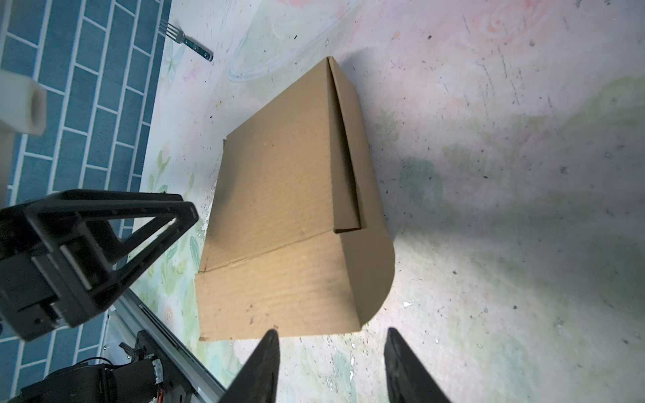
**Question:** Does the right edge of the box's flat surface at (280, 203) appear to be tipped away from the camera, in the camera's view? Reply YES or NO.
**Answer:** NO

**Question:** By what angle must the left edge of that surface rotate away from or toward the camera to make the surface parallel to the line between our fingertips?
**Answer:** Turn it toward the camera by 35°.

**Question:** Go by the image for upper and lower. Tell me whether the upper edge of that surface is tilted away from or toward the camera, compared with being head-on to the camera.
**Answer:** Away.

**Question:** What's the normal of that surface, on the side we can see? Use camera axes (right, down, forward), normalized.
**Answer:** [-0.58, -0.38, -0.72]

